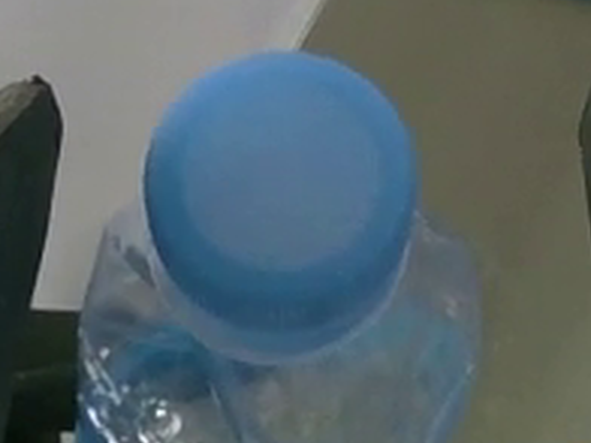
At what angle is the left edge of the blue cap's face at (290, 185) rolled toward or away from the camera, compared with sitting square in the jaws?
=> Toward the camera by 1 degree
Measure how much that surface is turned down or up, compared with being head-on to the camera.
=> Up by 14 degrees
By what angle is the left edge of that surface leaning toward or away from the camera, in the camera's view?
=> 0 degrees
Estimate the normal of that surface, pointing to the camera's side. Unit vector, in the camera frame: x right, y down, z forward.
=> (0.00, -0.22, -0.98)
